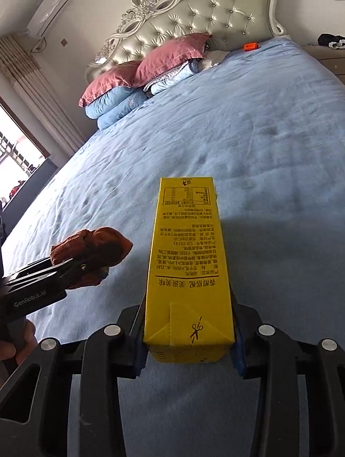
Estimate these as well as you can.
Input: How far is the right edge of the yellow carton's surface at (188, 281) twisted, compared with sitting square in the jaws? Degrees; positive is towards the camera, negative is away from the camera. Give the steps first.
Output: Normal (right, down, forward): x=-0.09, y=-0.73, z=-0.67
Line between the fingertips: x=1.00, y=0.00, z=-0.06
Result: 3
